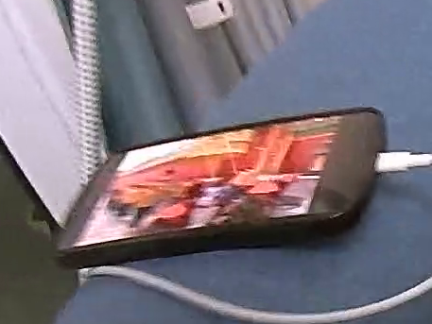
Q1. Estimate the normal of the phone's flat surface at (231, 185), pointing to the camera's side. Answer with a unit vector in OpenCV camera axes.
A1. (-0.38, -0.76, -0.52)

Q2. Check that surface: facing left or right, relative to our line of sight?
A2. left

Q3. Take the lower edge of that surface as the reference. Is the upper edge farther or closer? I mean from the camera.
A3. farther

